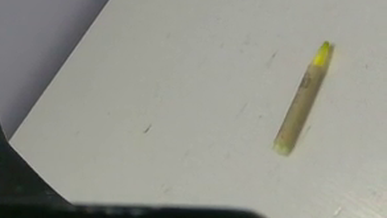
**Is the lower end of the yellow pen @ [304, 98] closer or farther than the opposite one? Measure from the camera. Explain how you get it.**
Ends: lower [279, 153]; upper [329, 42]
Axis, upper to lower (right, down, forward): x=-0.41, y=0.86, z=-0.30
Result: Closer.

